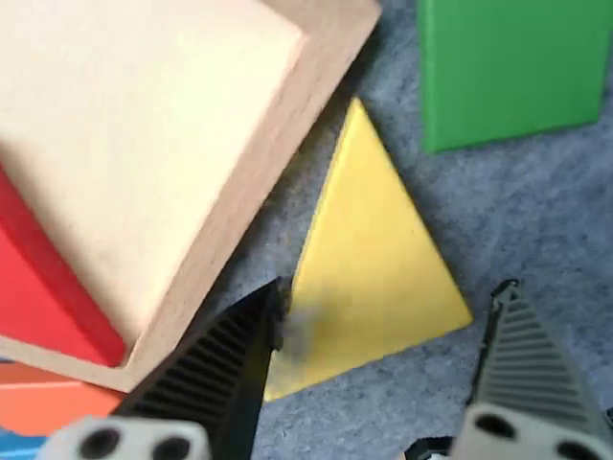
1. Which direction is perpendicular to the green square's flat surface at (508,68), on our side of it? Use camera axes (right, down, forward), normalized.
x=0.00, y=0.55, z=-0.83
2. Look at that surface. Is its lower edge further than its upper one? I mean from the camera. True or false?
true
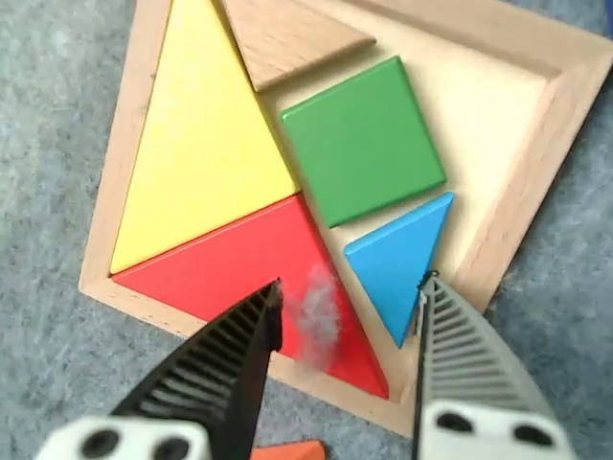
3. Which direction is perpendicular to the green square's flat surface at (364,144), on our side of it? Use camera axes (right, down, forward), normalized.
x=-0.19, y=0.22, z=-0.96
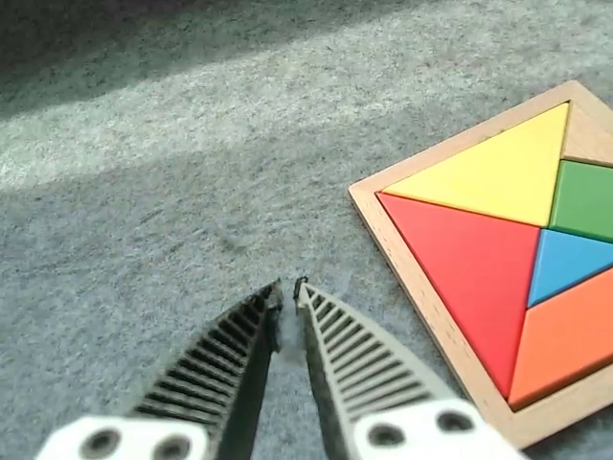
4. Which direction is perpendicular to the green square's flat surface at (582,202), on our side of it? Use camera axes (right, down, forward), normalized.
x=-0.19, y=-0.49, z=-0.85
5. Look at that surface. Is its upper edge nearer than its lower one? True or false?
false
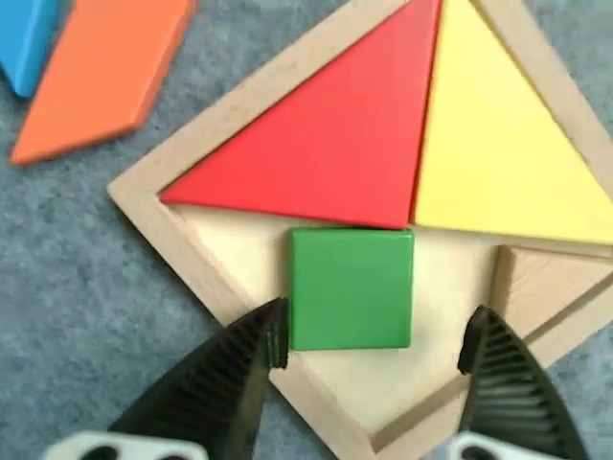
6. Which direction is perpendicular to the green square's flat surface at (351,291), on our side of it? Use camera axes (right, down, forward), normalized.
x=0.06, y=0.13, z=-0.99
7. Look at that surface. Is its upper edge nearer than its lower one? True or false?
true
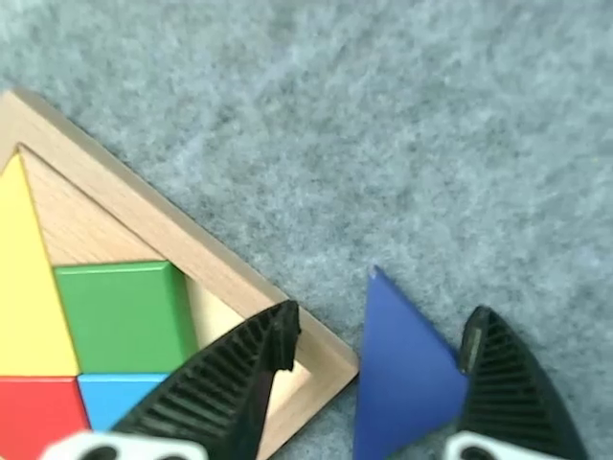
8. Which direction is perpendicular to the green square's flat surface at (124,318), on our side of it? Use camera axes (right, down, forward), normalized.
x=-0.12, y=0.32, z=-0.94
